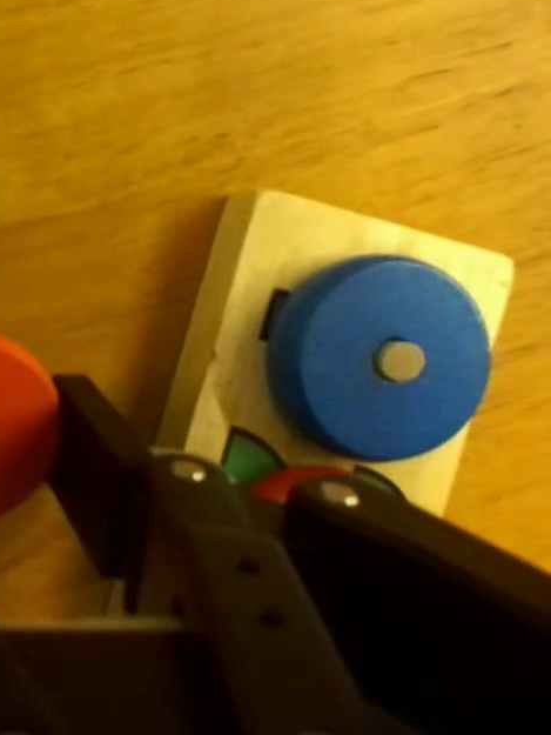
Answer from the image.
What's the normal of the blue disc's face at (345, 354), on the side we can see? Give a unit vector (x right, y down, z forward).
x=0.49, y=0.09, z=-0.87
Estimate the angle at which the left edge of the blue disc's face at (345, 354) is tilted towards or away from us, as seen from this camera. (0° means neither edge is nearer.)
Towards us by 33 degrees.
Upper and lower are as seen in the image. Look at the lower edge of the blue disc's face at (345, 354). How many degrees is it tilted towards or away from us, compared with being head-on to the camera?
Away from us by 5 degrees.
